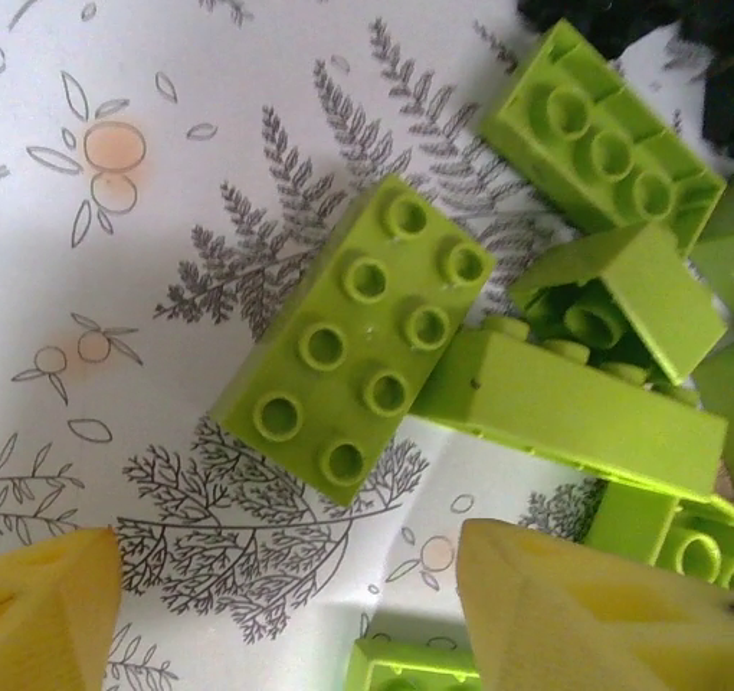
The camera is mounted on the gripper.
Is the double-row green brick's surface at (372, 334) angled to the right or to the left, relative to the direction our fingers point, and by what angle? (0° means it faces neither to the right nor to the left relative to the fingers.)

To the right by 17 degrees.

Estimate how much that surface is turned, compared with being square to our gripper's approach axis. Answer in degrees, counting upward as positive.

27

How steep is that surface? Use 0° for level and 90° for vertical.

1 degree.

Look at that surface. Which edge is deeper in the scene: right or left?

The right edge.

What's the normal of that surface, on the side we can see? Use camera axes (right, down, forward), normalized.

x=0.40, y=-0.02, z=-0.92

